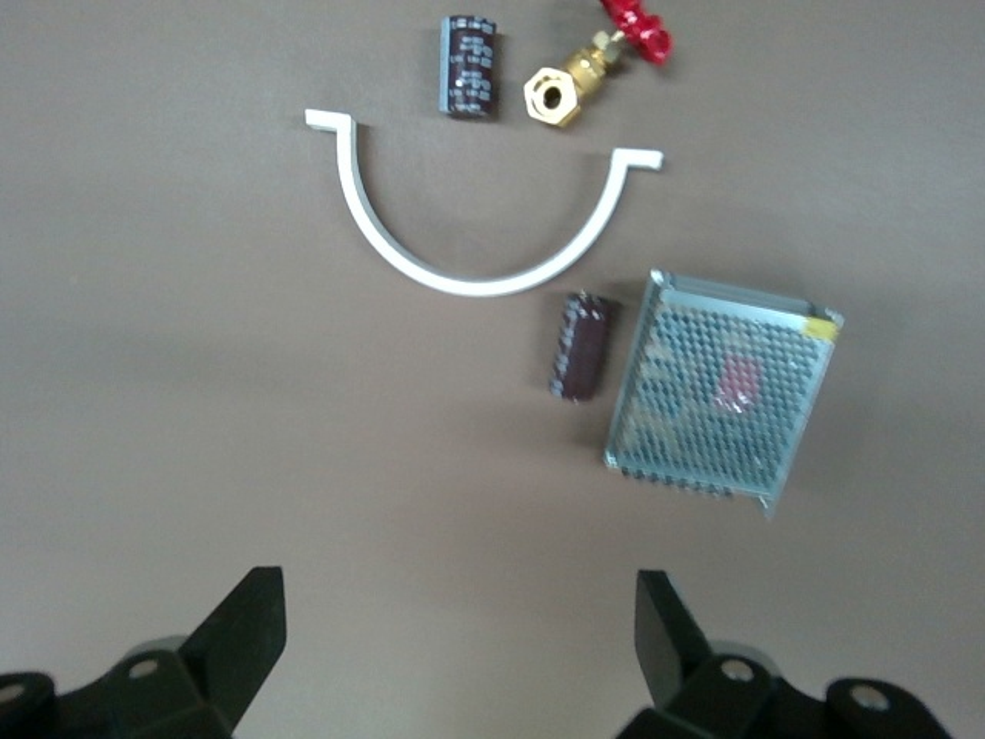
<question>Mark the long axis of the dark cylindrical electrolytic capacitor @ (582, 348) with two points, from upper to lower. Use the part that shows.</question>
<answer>(594, 295) and (570, 400)</answer>
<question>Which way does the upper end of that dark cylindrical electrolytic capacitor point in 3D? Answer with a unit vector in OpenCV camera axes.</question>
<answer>x=0.17, y=-0.94, z=-0.31</answer>
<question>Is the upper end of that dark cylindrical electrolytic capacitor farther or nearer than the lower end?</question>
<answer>nearer</answer>
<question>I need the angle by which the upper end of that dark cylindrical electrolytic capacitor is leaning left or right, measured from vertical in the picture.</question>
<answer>13 degrees right</answer>
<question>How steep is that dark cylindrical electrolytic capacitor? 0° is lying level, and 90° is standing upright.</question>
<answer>2 degrees</answer>
